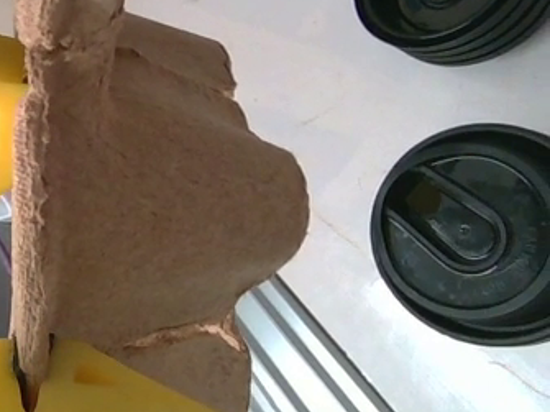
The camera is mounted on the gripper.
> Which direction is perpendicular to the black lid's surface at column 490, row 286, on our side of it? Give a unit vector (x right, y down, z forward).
(-0.62, -0.10, -0.78)
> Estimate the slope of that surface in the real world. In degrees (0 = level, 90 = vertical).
0 deg.
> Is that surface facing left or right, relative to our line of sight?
Left.
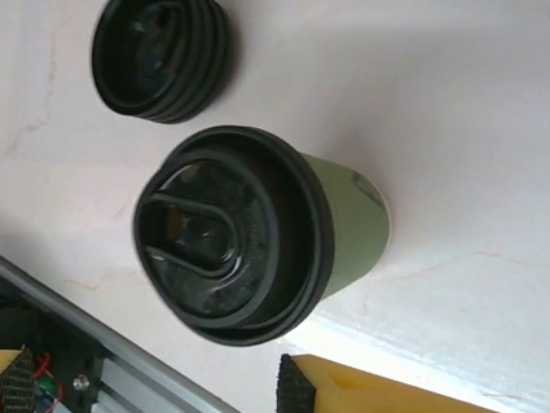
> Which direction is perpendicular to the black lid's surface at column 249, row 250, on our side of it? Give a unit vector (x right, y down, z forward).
(-0.51, 0.00, -0.86)
